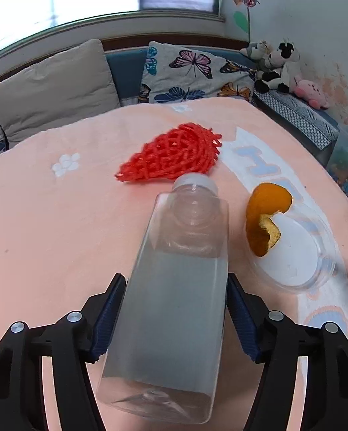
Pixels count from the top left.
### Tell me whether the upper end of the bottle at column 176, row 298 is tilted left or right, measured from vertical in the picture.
Right.

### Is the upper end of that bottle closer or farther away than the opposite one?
Farther away.

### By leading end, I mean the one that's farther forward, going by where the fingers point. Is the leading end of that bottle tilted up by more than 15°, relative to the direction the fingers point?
Yes.

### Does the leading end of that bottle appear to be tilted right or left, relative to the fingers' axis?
Right.

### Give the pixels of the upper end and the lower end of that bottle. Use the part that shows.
column 200, row 174 and column 148, row 418

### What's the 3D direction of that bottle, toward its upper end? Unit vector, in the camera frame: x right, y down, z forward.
[0.20, -0.74, 0.64]

